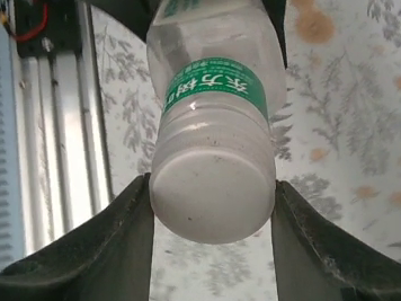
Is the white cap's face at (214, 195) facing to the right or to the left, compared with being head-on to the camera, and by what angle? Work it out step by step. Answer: Normal (right, down, forward): (-0.08, 0.49, -0.87)
Result: 3° left
